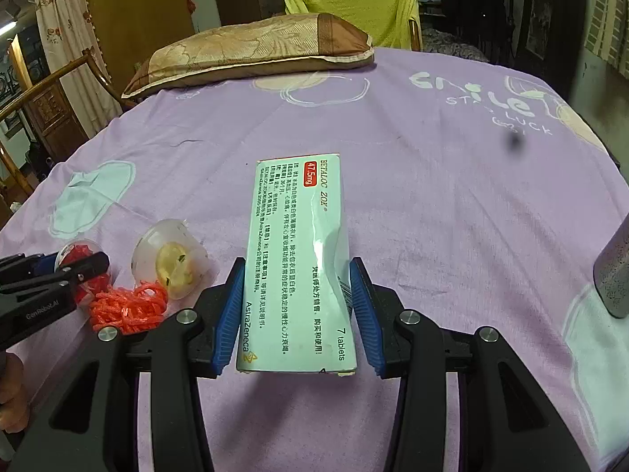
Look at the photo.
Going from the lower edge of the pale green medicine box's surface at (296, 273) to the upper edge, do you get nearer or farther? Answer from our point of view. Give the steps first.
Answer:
Normal (right, down, forward): [-0.10, -0.42, -0.90]
Result: Farther.
